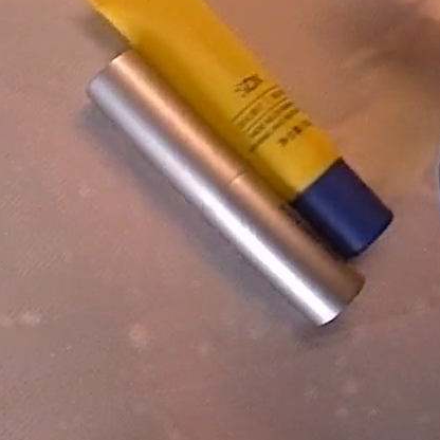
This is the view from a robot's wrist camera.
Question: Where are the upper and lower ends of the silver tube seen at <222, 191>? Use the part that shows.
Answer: <105, 67> and <343, 309>

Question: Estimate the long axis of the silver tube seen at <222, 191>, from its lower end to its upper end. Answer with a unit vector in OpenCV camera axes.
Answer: [-0.69, -0.72, -0.01]

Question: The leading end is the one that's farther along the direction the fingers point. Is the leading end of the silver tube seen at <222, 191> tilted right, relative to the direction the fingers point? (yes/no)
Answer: no

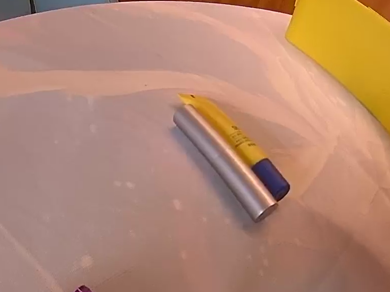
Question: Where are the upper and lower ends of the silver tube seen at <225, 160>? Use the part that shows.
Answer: <179, 107> and <266, 216>

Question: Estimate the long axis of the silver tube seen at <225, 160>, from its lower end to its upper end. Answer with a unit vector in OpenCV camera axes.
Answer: [-0.55, -0.68, 0.49]

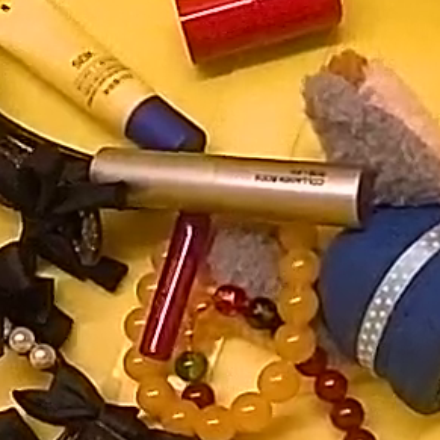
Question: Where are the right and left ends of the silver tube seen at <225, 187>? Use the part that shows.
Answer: <362, 201> and <87, 171>

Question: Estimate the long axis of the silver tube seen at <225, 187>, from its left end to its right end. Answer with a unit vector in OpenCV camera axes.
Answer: [0.90, 0.11, -0.41]

